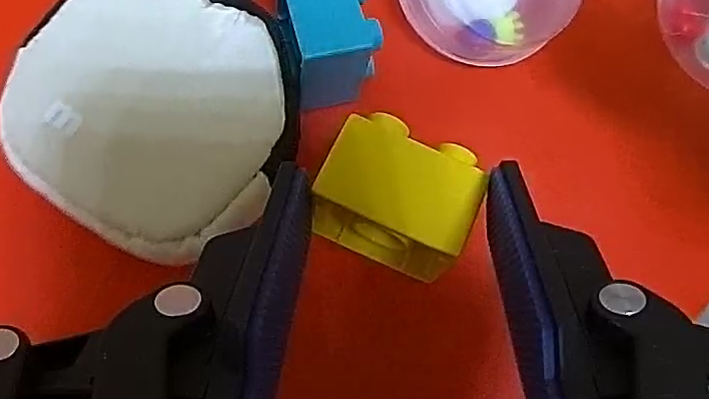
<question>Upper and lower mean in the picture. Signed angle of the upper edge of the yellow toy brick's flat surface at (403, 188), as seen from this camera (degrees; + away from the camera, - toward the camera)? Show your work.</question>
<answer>Normal (right, down, forward): (0.08, -0.28, -0.96)
Result: 17</answer>
